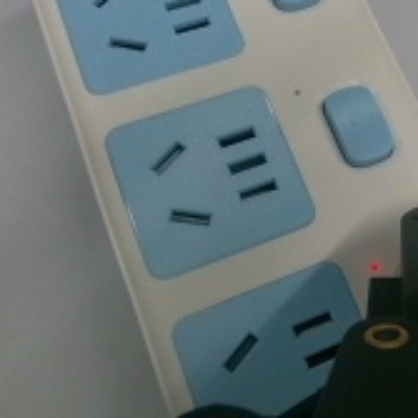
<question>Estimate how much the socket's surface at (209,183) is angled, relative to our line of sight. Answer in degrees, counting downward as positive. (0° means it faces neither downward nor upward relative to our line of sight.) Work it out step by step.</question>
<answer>Normal (right, down, forward): [-0.16, -0.28, -0.95]
Result: -19</answer>
